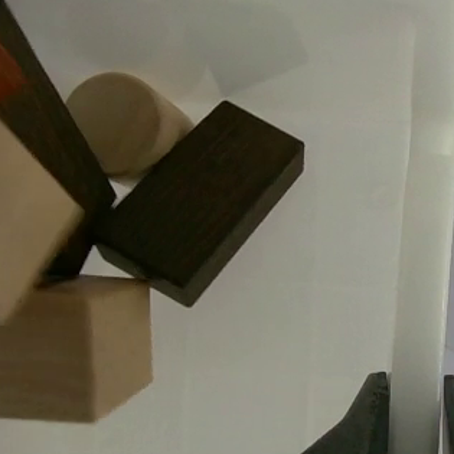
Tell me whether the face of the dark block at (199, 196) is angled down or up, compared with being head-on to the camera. Up.
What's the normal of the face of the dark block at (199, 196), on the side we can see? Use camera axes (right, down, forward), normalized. [-0.07, -0.53, -0.84]
